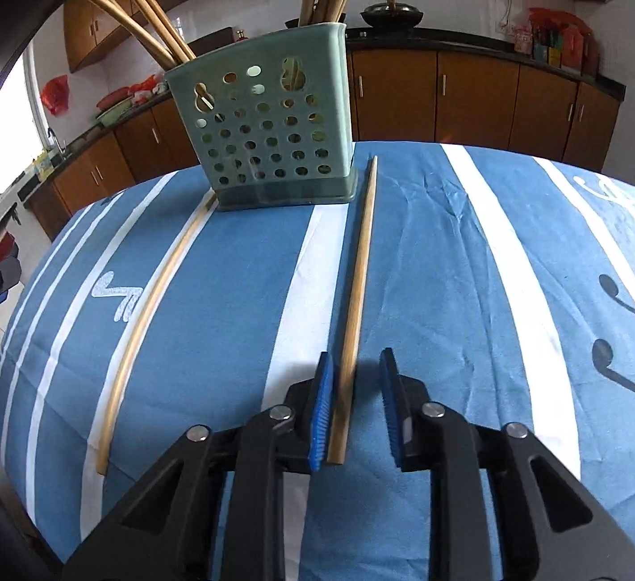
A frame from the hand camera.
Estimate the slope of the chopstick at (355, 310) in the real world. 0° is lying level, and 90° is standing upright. 0°
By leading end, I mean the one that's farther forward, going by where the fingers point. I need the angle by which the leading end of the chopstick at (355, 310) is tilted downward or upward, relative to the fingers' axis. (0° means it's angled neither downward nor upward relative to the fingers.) 38° upward
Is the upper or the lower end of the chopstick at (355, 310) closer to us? the lower end
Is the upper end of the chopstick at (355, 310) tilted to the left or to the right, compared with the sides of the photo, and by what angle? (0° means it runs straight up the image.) 8° to the right
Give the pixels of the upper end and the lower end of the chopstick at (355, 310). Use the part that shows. (375, 156) and (334, 464)
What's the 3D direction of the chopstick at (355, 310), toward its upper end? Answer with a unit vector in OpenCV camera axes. x=0.19, y=-0.79, z=0.58
